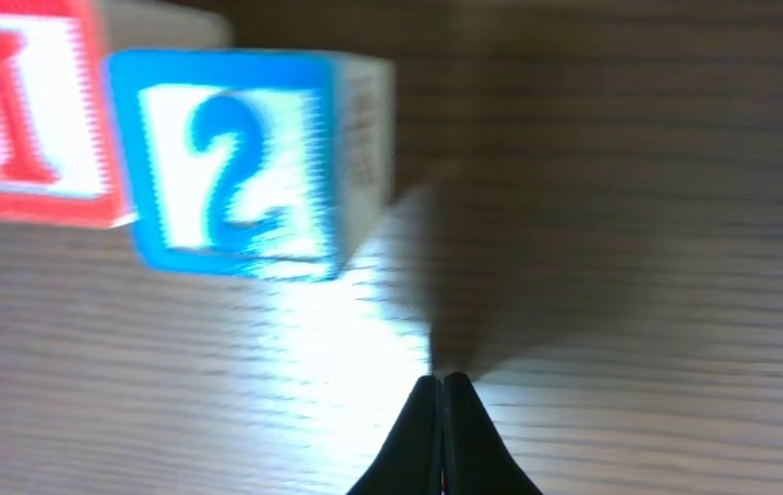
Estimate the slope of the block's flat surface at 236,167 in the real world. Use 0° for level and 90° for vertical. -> 0 deg.
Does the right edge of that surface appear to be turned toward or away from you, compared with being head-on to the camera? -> Toward.
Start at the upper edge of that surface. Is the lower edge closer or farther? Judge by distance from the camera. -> Farther.
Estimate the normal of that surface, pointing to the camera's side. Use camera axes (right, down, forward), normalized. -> [-0.20, 0.36, -0.91]
